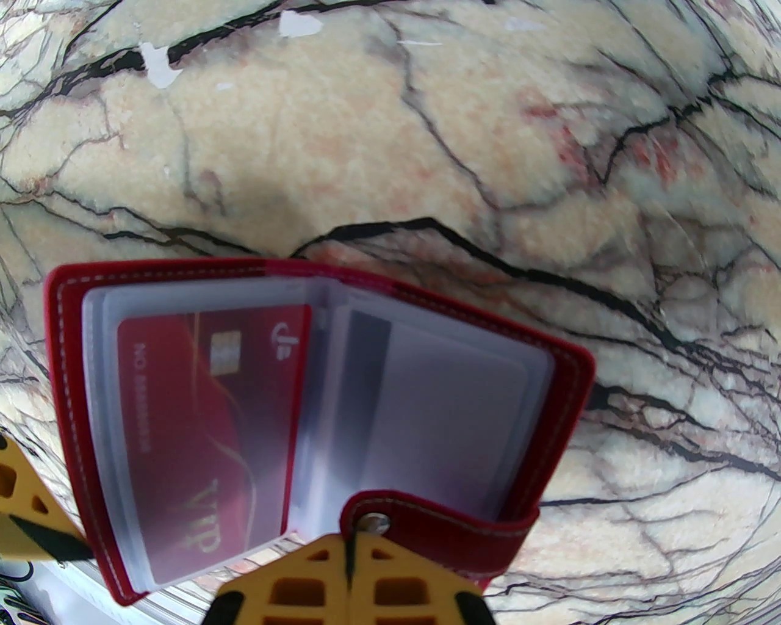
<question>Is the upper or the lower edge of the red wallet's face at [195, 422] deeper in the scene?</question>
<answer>lower</answer>
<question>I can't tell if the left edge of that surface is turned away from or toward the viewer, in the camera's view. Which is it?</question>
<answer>toward</answer>
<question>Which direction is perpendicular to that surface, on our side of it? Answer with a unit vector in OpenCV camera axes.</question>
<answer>x=0.77, y=0.26, z=-0.58</answer>
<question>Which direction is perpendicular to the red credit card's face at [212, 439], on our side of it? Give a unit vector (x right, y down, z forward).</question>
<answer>x=0.78, y=0.26, z=-0.57</answer>
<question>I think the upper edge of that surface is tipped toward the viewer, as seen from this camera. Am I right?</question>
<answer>yes</answer>
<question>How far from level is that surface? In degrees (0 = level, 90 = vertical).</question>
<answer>61 degrees</answer>
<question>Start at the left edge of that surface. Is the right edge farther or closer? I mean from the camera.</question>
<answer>farther</answer>
